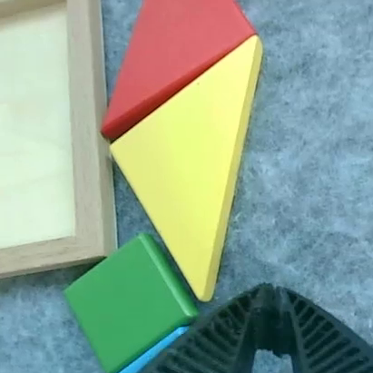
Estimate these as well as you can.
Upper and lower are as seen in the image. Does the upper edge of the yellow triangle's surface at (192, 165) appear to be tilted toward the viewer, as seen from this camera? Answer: No
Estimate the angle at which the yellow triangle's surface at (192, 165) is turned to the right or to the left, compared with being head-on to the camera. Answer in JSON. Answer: {"direction": "left", "degrees": 26}
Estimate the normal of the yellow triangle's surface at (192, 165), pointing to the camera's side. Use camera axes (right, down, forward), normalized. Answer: [-0.44, -0.25, -0.87]
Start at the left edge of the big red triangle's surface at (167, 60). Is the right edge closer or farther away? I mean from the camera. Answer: Closer
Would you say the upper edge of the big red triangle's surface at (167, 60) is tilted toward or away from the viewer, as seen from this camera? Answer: Away
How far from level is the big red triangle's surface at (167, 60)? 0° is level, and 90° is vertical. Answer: 2°
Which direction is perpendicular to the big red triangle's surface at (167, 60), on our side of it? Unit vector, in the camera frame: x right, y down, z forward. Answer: [-0.41, -0.25, -0.88]
